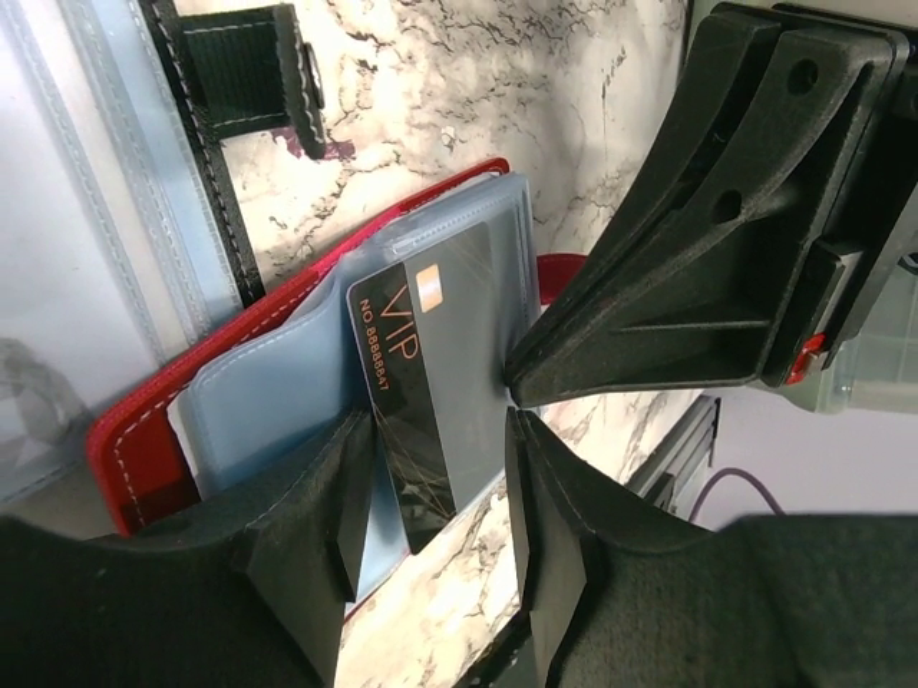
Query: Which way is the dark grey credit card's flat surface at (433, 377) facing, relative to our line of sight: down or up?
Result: down
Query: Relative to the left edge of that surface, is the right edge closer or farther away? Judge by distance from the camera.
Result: farther away
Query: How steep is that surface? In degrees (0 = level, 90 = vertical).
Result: 6°
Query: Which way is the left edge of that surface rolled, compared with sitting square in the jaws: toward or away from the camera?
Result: toward
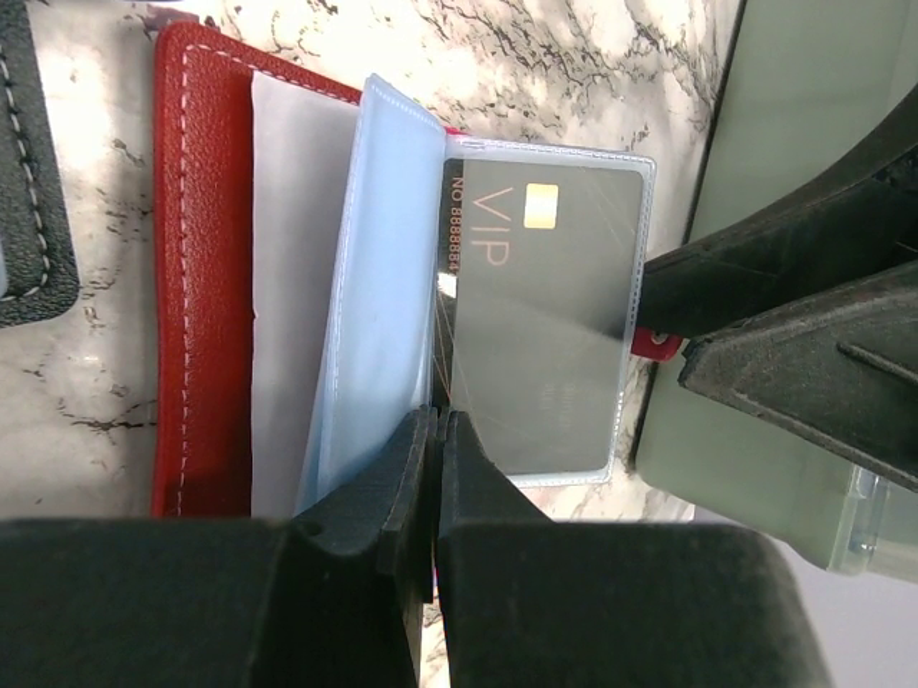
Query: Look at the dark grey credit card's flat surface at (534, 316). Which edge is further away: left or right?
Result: right
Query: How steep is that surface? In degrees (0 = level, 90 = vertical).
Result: 40°
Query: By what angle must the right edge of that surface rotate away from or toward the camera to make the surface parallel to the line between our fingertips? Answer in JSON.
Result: {"turn": "toward", "degrees": 15}
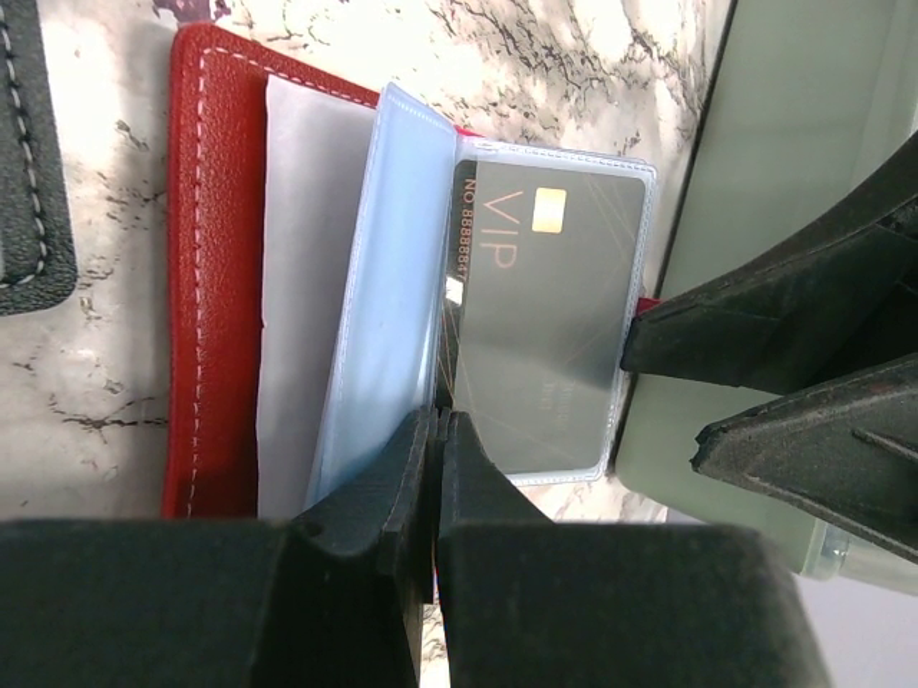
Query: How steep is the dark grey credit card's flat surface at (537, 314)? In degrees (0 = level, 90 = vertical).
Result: 33°
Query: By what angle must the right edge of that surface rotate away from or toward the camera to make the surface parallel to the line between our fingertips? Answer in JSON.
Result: {"turn": "toward", "degrees": 23}
